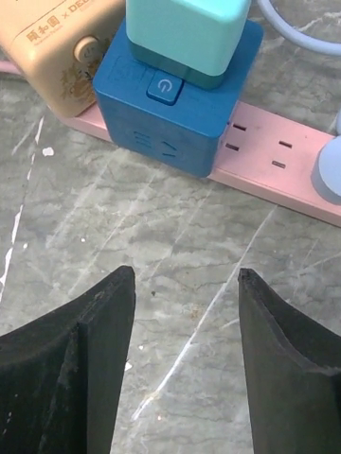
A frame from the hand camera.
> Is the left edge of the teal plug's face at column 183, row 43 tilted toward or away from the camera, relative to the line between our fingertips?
away from the camera
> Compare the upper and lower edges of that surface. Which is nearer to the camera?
the upper edge
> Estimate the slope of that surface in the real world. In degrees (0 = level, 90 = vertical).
77°
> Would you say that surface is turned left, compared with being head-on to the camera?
yes
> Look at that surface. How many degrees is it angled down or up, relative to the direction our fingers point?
down by 22°
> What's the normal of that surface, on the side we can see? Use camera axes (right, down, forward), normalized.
[-0.34, 0.90, -0.26]
